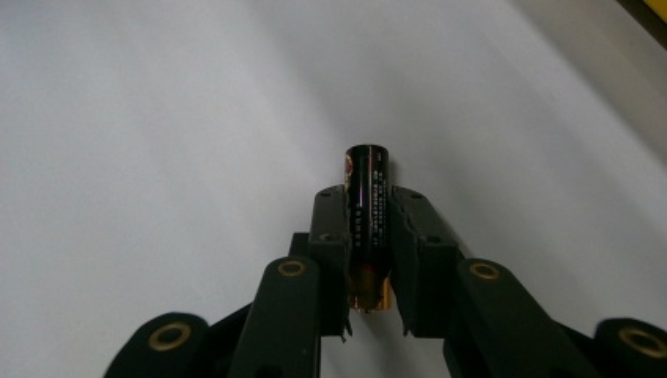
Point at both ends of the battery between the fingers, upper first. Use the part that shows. <364, 145> and <371, 311>
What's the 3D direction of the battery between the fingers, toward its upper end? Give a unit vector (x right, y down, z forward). x=-0.02, y=-0.97, z=0.24
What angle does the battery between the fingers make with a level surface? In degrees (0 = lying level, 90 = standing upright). 2 degrees
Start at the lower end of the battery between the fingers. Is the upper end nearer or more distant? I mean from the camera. More distant
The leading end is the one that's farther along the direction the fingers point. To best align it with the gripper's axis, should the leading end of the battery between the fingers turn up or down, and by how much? Turn it down by 58 degrees
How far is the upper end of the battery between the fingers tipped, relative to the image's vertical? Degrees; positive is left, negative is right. 2
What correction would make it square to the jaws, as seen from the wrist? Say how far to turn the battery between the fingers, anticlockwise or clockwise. Turn it clockwise by 2 degrees
